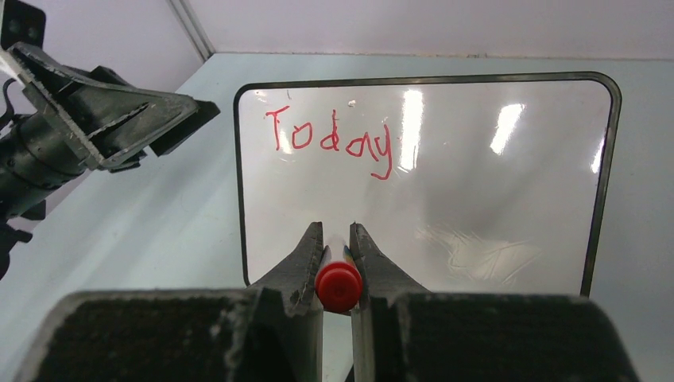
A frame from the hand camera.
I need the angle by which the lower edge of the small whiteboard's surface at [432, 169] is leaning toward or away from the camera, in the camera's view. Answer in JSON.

{"direction": "away", "degrees": 8}

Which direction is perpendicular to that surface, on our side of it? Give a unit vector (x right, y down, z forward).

[-0.35, 0.19, -0.92]

